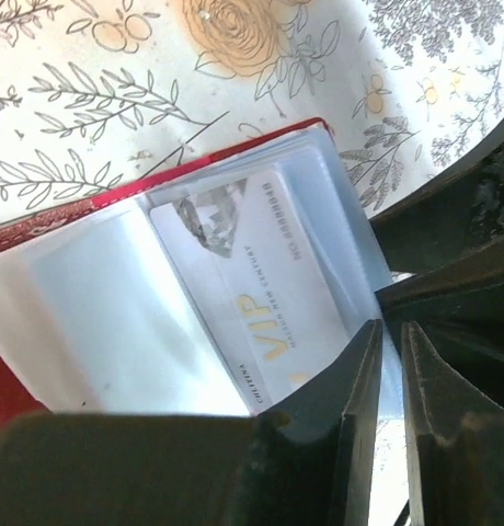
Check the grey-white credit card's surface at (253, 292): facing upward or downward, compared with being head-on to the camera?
down
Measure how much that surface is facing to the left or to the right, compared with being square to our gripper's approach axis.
left by 13 degrees
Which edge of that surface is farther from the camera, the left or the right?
left
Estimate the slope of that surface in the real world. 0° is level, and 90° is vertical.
60 degrees
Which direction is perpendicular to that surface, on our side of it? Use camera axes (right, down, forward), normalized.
(-0.46, 0.27, -0.85)
